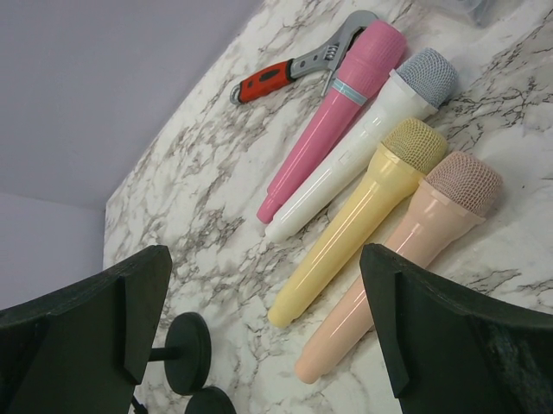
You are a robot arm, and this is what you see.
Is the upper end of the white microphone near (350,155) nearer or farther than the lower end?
nearer
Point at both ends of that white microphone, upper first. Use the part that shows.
(441,55) and (272,241)
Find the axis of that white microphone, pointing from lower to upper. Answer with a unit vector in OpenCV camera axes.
[0.53, -0.63, -0.57]
